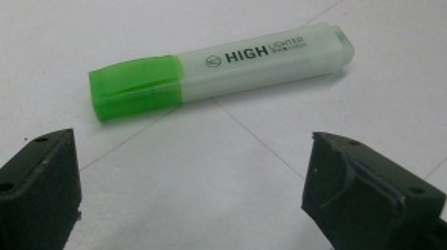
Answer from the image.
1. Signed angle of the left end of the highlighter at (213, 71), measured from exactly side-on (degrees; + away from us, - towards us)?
-15
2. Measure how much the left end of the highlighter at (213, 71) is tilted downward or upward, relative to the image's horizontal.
Downward by 12 degrees.
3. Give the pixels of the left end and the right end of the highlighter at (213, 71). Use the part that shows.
(90, 96) and (353, 43)
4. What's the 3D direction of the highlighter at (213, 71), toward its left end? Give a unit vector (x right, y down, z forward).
[-0.95, 0.19, -0.23]
